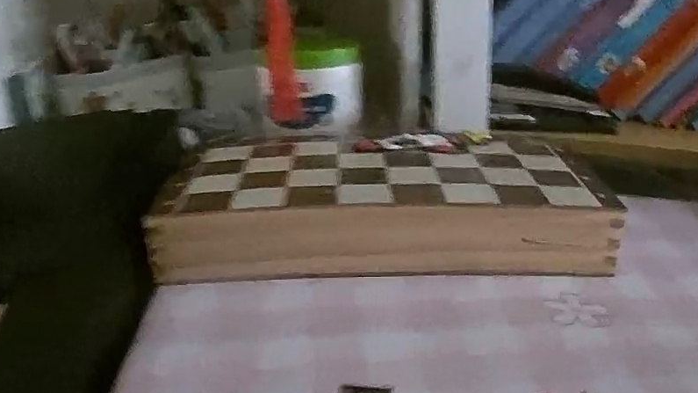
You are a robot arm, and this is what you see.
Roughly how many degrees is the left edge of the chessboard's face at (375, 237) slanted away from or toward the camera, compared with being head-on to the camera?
Toward by 3 degrees
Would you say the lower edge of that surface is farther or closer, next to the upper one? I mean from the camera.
Farther
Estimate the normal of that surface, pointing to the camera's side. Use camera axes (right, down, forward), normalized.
x=0.01, y=0.26, z=-0.97
